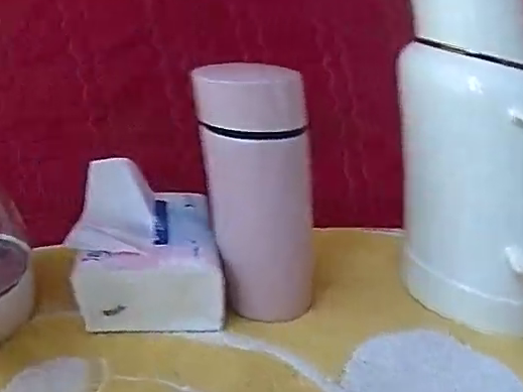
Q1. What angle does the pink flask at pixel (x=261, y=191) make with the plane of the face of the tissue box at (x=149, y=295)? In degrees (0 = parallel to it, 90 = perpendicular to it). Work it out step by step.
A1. Ends: upper (x=241, y=63); lower (x=270, y=321)
Axis, lower to upper (right, down, forward): x=-0.04, y=-0.92, z=-0.39
Other normal: x=0.10, y=0.28, z=-0.96
Result: 6 deg.

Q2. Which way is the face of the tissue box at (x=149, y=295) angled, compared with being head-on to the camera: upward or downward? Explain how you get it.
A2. Normal (right, down, forward): x=0.10, y=0.28, z=-0.96
Result: Down.

